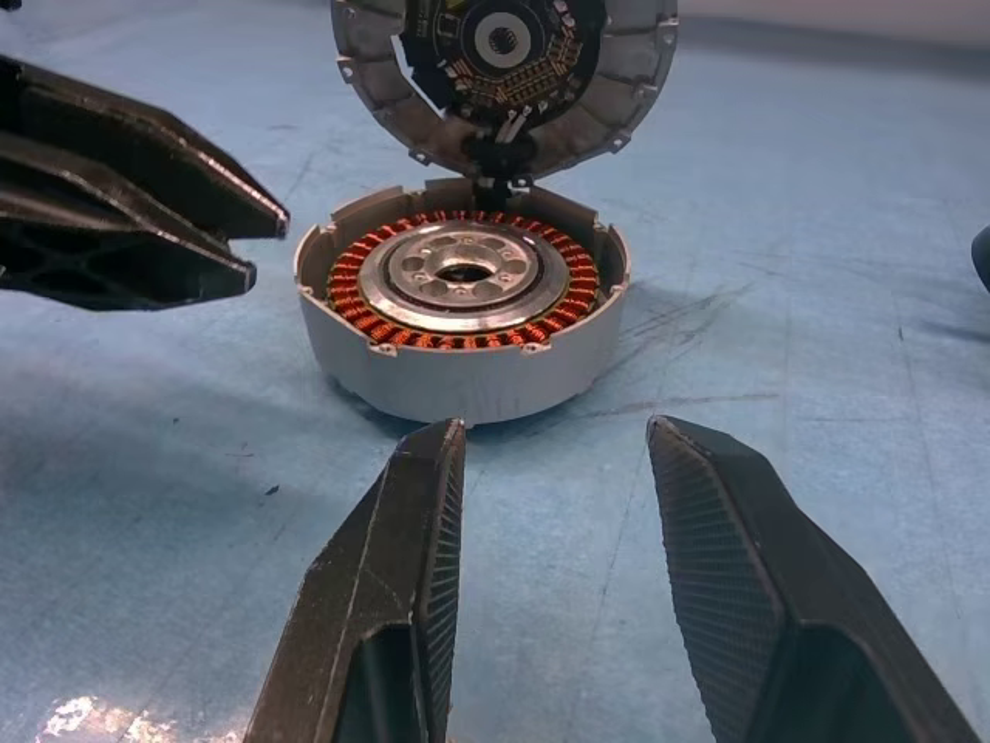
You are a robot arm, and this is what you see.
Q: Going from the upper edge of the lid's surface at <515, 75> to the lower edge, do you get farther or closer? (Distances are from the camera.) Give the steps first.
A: Normal (right, down, forward): (-0.14, 0.81, -0.57)
Result: farther
